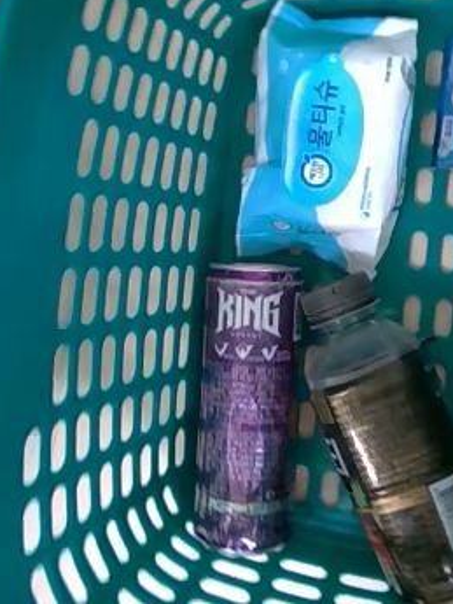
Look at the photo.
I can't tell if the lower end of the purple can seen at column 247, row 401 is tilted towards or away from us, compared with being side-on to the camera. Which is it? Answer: away from us
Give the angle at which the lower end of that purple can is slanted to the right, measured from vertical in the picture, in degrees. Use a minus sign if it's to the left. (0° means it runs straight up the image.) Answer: -2
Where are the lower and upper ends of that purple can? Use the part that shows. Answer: column 243, row 554 and column 251, row 264
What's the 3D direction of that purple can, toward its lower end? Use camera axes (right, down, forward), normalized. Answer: (-0.03, 1.00, 0.09)
